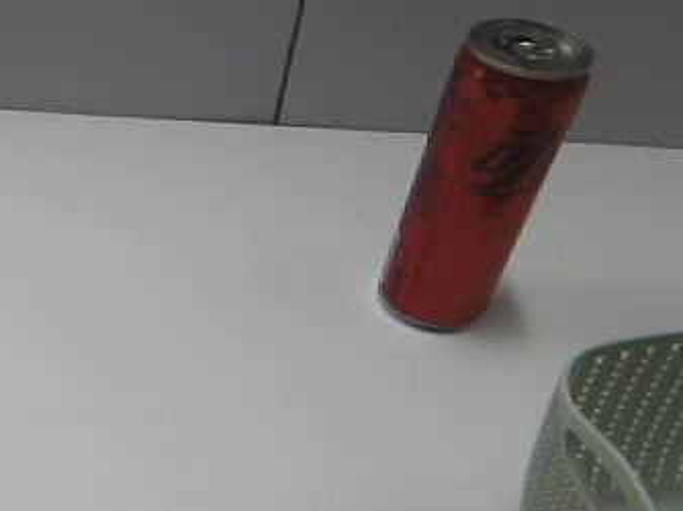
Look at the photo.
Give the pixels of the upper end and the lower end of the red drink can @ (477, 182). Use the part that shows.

(546, 24) and (413, 325)

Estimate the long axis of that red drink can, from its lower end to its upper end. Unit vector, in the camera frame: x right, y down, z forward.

(0.23, -0.76, -0.60)

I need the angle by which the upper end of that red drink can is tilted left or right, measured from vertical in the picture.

Right by 24 degrees

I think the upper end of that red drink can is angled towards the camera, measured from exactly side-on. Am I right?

Yep

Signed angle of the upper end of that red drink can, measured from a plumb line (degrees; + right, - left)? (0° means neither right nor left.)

2

